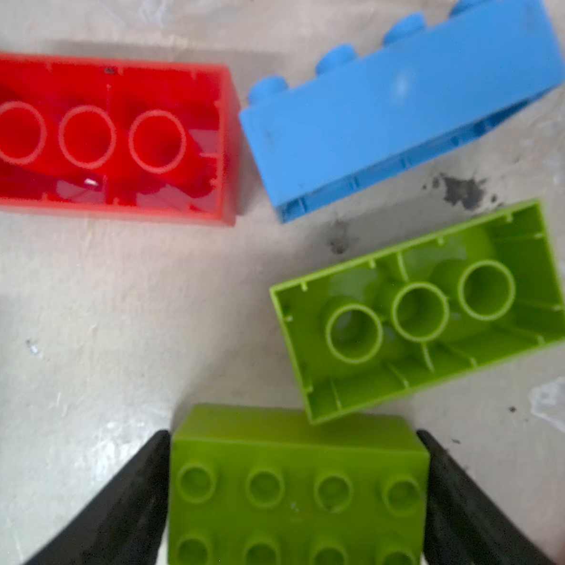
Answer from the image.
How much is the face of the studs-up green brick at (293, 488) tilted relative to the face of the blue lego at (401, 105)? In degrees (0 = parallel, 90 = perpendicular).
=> 2°
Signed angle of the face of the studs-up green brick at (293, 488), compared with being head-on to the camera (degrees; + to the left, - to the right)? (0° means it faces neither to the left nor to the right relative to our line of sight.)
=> 1
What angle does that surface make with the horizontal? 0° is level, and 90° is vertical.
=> 2°
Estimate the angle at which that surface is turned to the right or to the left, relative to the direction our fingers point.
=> To the left by 2°
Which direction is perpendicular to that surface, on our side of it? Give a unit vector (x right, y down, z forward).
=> x=-0.05, y=0.02, z=-1.00
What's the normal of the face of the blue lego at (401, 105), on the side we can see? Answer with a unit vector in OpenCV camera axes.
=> x=-0.04, y=0.06, z=-1.00
